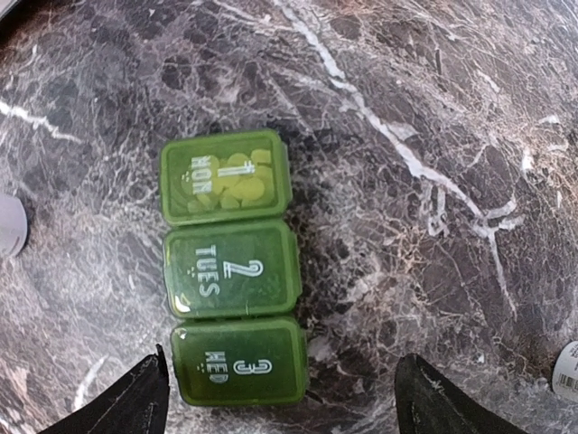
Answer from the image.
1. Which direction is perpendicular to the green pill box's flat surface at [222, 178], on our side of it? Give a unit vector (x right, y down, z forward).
(0.06, -0.13, -0.99)
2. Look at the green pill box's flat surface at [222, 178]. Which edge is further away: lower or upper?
the upper edge
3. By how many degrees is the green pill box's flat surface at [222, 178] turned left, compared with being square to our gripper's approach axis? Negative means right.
-2
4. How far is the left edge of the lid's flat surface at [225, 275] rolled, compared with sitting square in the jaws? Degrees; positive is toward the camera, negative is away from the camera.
0
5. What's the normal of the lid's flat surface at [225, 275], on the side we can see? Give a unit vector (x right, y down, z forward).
(0.03, -0.10, -0.99)
